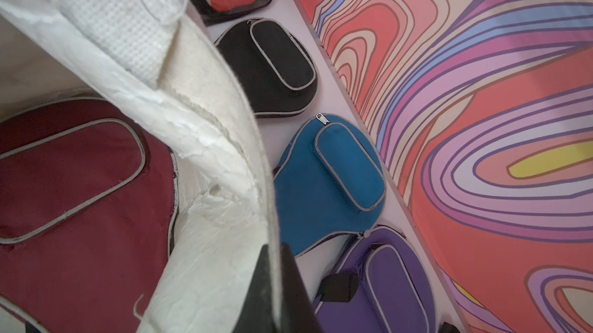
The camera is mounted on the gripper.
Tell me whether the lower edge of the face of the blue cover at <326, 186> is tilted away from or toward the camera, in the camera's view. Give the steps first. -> Normal (right, down, forward): (0.34, -0.19, -0.92)
Result: toward the camera
